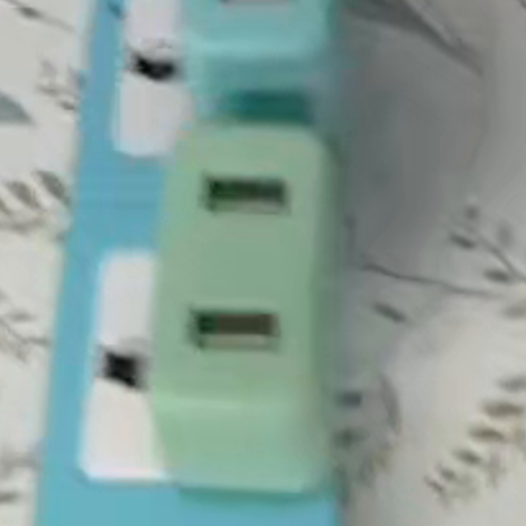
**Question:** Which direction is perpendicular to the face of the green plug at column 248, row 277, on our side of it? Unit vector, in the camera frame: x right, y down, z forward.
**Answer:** x=-0.06, y=-0.32, z=-0.94

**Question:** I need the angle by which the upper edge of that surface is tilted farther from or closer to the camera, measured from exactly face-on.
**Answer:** 18° farther from the camera.

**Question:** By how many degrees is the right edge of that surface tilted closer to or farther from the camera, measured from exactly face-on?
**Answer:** 4° closer to the camera.

